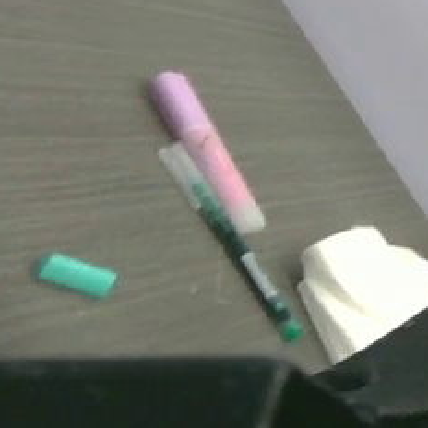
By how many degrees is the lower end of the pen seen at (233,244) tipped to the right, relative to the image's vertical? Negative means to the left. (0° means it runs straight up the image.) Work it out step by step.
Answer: Ends: lower (298,338); upper (166,146)
Result: 35
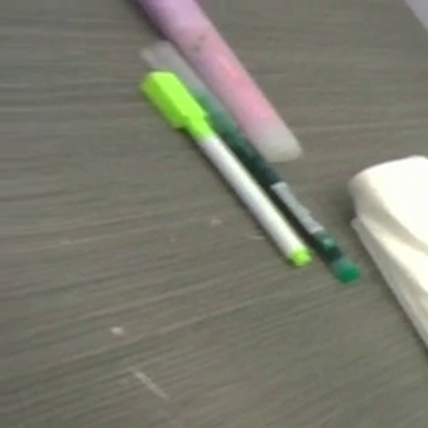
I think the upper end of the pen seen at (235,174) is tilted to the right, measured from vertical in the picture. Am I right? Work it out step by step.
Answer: Ends: upper (152,72); lower (306,263)
Result: No.
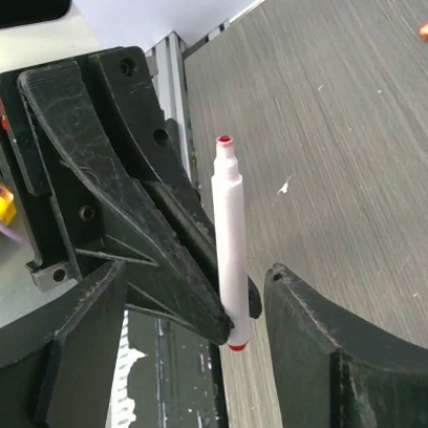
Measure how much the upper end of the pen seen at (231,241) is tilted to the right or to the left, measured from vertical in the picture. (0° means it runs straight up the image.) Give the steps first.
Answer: Ends: upper (223,135); lower (239,350)
Result: Left by 4°.
